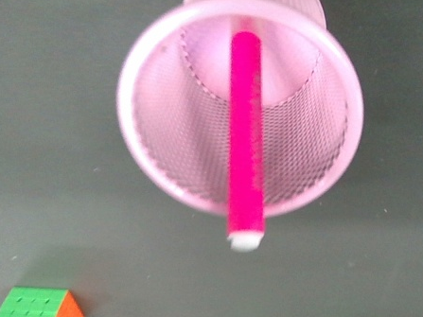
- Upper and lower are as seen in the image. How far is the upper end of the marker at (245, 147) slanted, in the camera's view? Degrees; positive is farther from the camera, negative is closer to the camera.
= 26
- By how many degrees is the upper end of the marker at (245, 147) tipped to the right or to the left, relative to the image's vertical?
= 0 degrees
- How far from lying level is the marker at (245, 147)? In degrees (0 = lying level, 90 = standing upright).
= 57 degrees
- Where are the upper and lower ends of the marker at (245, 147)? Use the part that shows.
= (246, 31) and (245, 251)
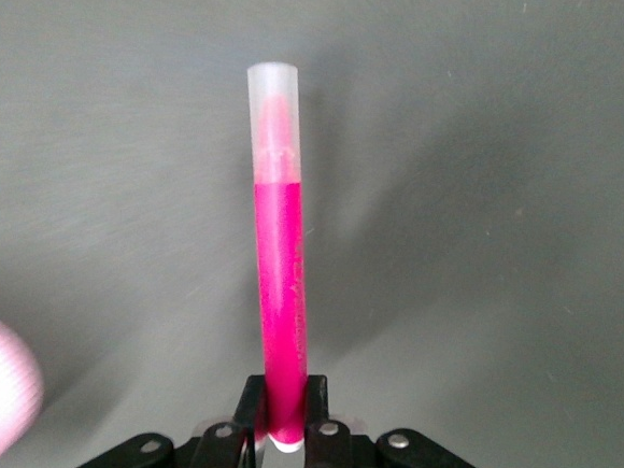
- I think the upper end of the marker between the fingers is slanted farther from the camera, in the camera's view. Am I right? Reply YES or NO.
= NO
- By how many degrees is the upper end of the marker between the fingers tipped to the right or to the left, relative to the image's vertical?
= left by 2 degrees
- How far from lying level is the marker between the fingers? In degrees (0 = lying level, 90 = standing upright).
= 5 degrees
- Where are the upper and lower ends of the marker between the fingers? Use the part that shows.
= (272, 62) and (289, 452)
